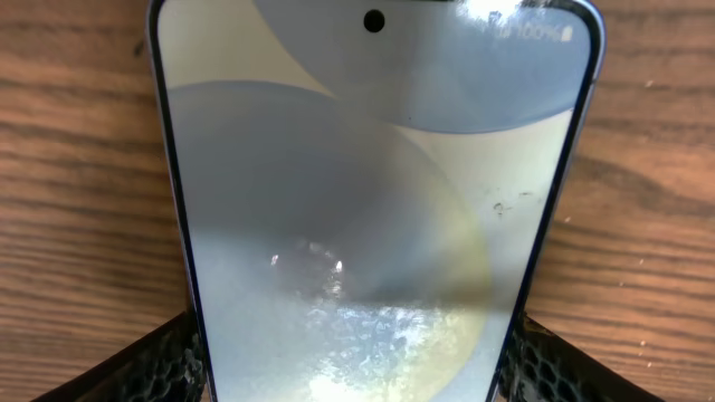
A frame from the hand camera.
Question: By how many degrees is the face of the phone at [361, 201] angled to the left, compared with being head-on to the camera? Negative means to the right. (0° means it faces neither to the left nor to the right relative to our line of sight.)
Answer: 0

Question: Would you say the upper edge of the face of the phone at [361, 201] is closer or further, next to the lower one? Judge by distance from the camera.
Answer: closer

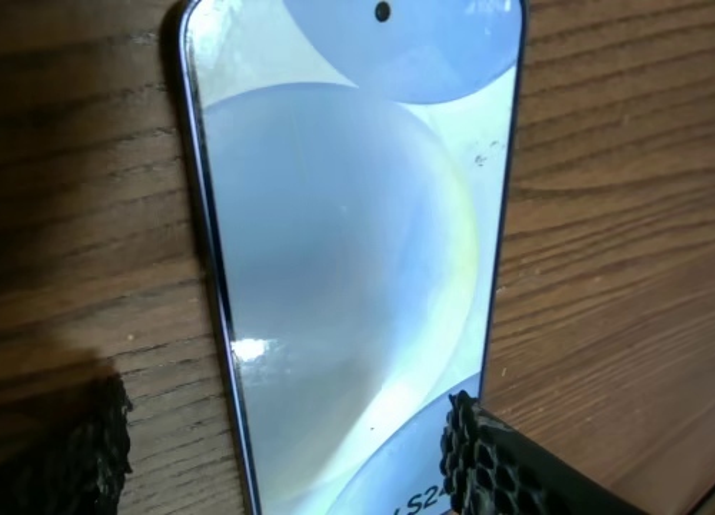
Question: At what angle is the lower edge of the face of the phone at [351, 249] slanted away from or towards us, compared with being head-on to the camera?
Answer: 22 degrees away

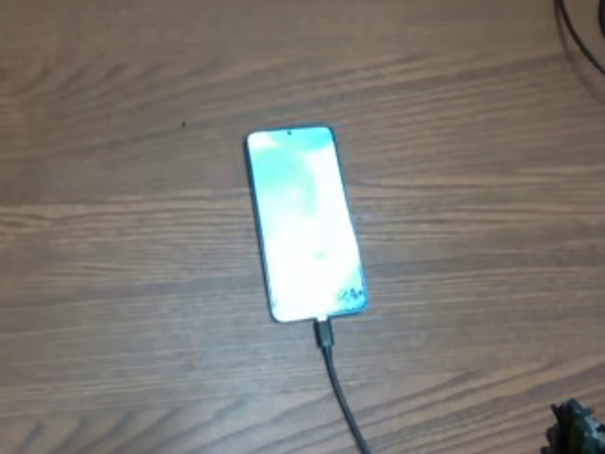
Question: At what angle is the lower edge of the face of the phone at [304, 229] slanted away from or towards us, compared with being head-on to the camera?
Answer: 18 degrees towards

